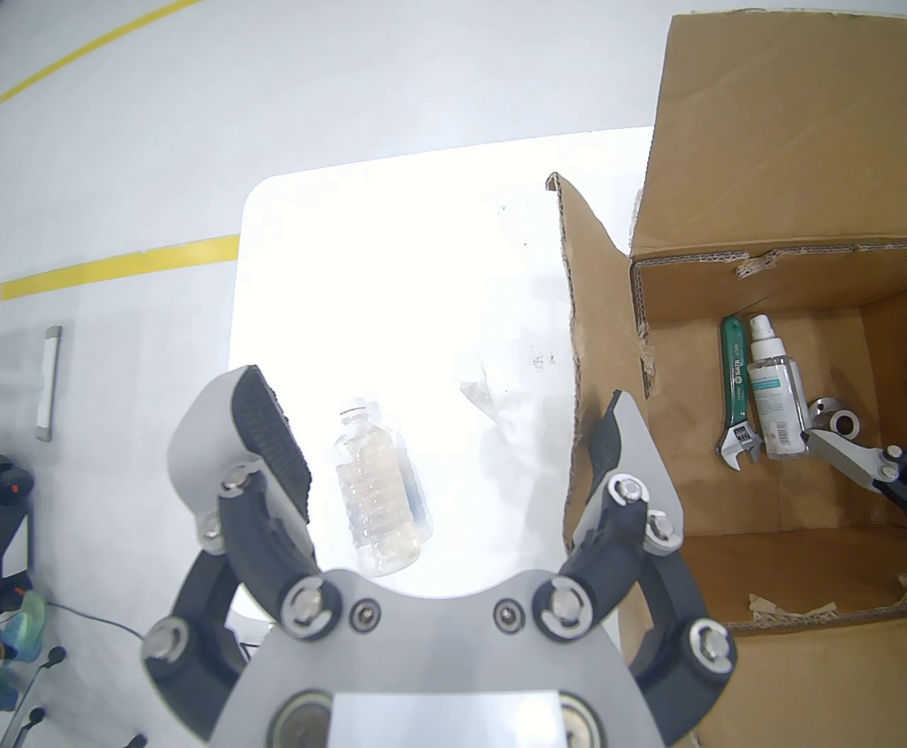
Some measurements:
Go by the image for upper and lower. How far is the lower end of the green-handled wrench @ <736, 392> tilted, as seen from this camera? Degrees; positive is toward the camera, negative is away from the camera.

2

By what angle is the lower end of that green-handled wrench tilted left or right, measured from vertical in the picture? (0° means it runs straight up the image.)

Right by 4 degrees.

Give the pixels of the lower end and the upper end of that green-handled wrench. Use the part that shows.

<740, 470> and <731, 316>

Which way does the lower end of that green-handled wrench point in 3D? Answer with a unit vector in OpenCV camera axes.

(0.00, 1.00, -0.09)

